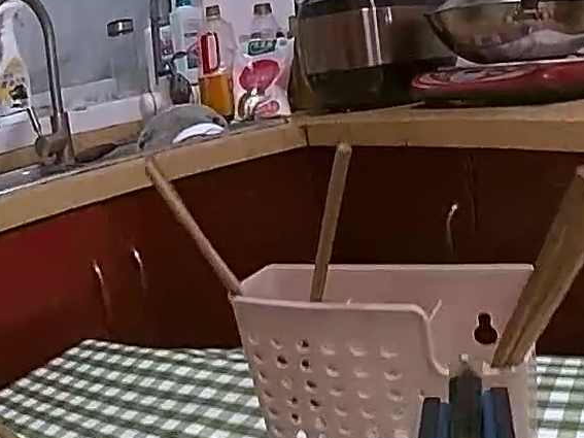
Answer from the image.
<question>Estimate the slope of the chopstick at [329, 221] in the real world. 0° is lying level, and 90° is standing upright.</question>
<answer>63°</answer>
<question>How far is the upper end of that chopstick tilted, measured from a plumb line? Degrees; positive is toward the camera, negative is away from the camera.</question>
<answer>22</answer>
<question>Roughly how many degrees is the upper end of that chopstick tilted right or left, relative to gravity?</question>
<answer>right by 17°</answer>
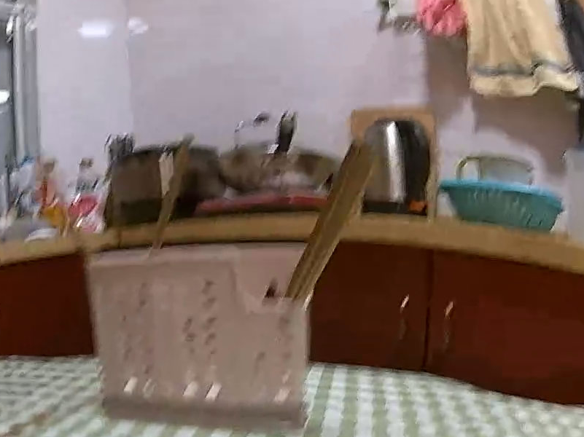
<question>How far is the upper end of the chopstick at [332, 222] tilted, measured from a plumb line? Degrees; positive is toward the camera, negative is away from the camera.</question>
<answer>22</answer>
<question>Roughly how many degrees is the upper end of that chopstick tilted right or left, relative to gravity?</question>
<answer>right by 27°</answer>
